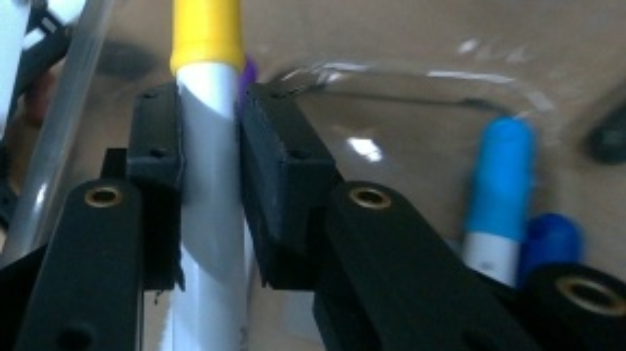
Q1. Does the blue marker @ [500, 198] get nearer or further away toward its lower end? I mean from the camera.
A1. Nearer

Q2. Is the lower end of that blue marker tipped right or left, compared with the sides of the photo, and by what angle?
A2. Left by 10 degrees

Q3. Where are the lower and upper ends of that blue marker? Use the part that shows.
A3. [486, 277] and [514, 120]

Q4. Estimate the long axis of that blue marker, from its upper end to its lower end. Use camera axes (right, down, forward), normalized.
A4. (-0.27, 0.94, -0.20)

